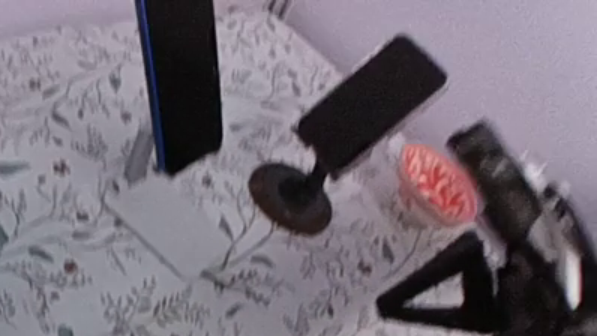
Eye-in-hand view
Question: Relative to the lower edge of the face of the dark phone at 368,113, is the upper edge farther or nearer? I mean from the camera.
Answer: Farther

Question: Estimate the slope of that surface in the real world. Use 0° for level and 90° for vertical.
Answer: 59°

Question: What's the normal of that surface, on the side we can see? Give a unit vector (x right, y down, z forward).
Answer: [-0.42, -0.33, -0.85]

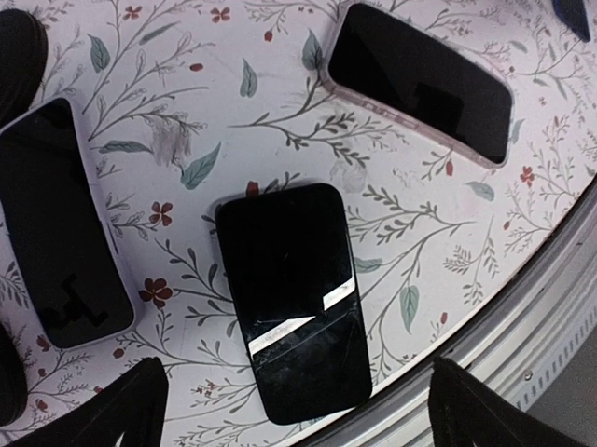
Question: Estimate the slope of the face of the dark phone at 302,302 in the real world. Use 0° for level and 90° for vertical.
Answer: 1°

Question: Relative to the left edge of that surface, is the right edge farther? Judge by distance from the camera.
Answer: Yes

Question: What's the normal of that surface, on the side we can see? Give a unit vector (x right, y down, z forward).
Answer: [0.17, 0.03, -0.98]

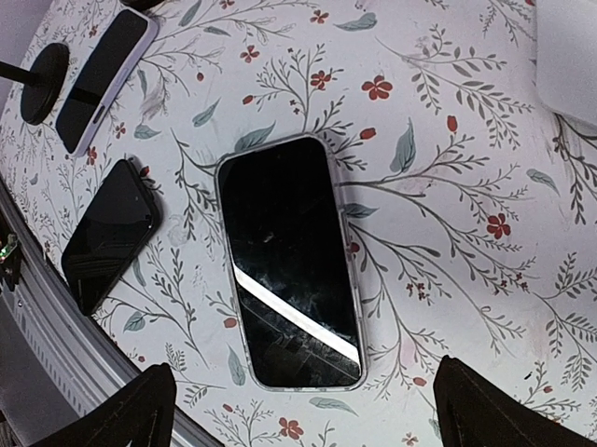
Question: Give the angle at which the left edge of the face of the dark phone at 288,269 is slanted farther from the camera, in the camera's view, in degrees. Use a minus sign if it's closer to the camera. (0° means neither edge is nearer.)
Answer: 20

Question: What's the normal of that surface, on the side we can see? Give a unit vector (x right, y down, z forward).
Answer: [-0.32, 0.01, -0.95]

